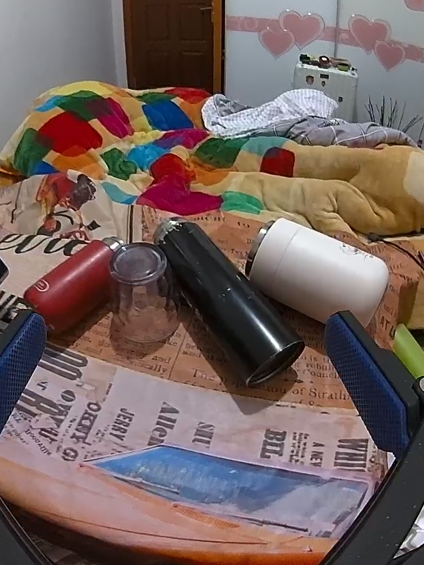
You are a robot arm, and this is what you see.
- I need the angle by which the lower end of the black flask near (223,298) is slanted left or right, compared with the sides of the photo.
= 38 deg right
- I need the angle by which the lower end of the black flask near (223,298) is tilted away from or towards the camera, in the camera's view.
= 34 deg towards
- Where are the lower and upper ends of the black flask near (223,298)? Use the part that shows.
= (282,373) and (165,222)
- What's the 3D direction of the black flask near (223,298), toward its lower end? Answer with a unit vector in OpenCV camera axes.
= (0.50, 0.66, -0.56)
